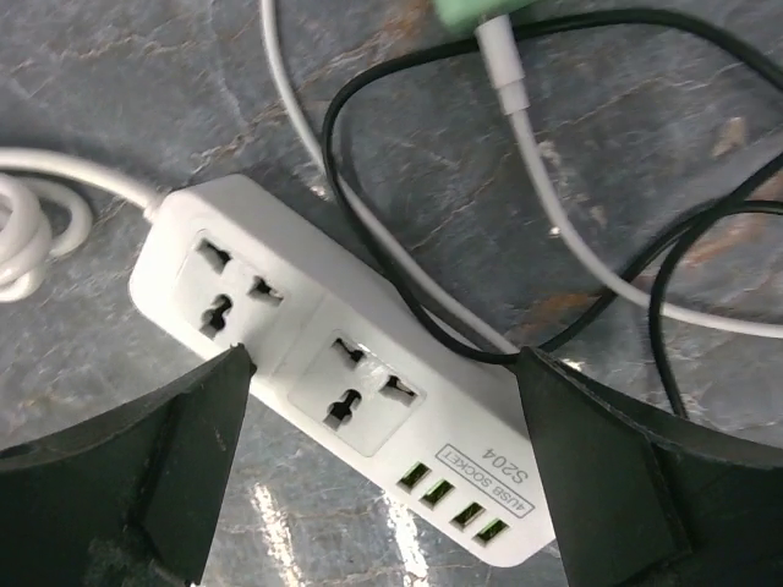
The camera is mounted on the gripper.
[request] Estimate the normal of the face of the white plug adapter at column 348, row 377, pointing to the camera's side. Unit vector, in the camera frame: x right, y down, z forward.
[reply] x=-0.22, y=0.33, z=-0.92
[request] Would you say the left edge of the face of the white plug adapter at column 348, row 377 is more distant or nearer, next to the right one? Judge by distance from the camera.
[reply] more distant
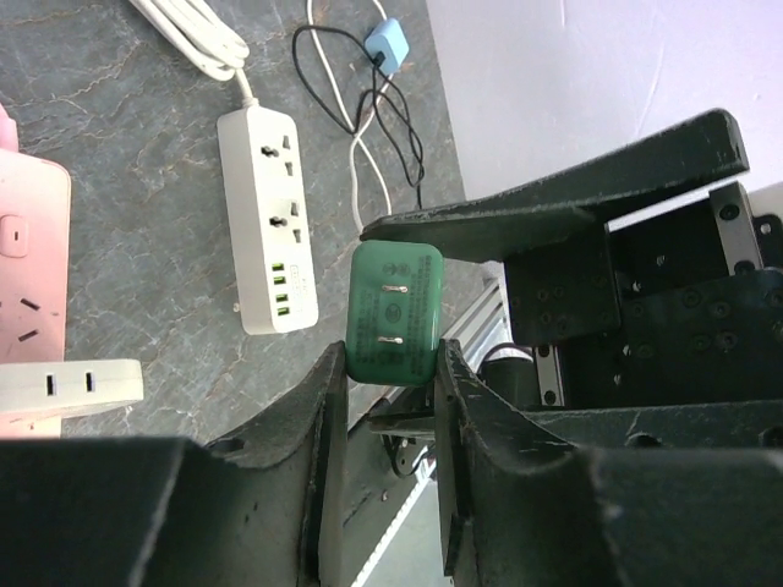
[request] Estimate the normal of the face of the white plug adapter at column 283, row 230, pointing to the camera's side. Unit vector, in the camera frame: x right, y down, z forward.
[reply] x=0.84, y=-0.07, z=-0.54
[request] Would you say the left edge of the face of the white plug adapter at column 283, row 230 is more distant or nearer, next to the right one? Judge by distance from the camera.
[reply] nearer
